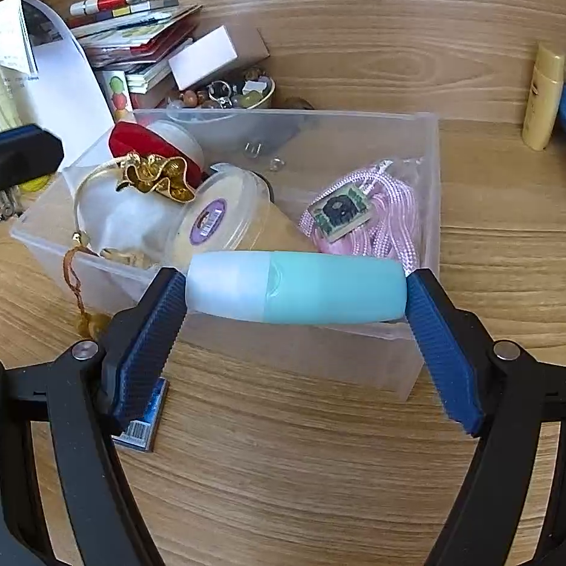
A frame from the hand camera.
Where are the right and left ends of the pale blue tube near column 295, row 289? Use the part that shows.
column 407, row 289 and column 183, row 283
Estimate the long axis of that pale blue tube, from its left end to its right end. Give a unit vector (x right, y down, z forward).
[1.00, 0.03, -0.06]
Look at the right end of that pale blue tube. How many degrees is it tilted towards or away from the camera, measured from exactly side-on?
towards the camera by 1°
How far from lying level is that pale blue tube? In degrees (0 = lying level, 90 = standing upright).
6°
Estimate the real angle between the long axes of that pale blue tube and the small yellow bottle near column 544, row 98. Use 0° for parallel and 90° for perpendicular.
83°
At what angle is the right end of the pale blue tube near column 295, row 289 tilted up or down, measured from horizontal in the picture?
down by 2°
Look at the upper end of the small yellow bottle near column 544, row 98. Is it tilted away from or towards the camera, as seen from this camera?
towards the camera
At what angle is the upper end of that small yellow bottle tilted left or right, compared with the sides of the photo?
right by 11°
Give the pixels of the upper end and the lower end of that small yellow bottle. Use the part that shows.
column 553, row 46 and column 532, row 149
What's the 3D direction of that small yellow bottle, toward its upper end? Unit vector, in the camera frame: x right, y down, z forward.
[-0.15, -0.58, -0.80]
